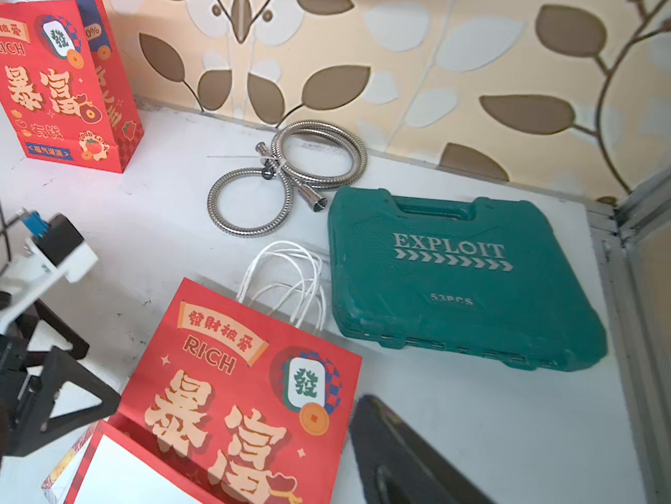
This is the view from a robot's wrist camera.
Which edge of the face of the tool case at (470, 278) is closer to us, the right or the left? left
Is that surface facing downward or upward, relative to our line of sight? up
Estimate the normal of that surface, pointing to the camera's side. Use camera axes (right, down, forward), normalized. [0.28, -0.53, -0.80]
